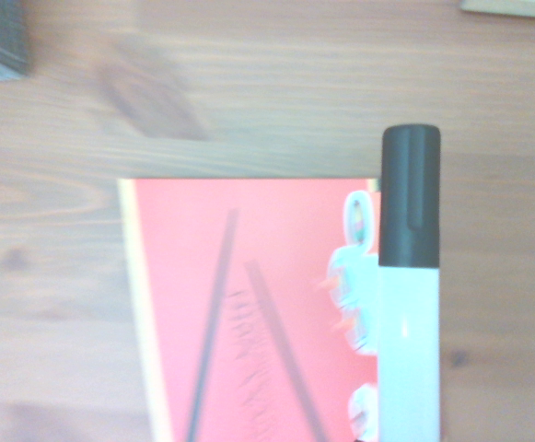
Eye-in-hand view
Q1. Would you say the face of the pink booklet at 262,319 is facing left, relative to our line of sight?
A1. Yes.

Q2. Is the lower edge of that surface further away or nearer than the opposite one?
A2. Further away.

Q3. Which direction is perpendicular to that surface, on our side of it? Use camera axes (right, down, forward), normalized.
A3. [-0.13, 0.14, -0.98]

